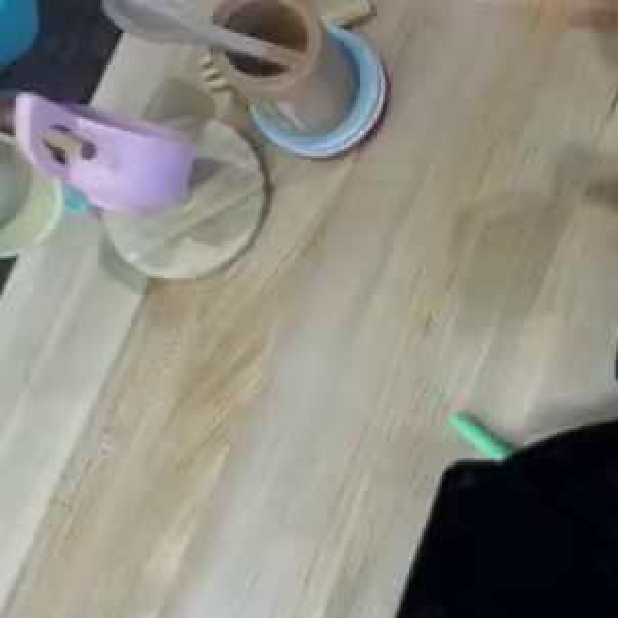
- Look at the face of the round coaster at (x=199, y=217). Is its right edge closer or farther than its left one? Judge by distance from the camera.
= closer
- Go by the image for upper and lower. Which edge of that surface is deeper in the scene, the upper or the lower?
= the upper edge
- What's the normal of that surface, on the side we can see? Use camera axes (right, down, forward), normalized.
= x=-0.46, y=-0.18, z=-0.87
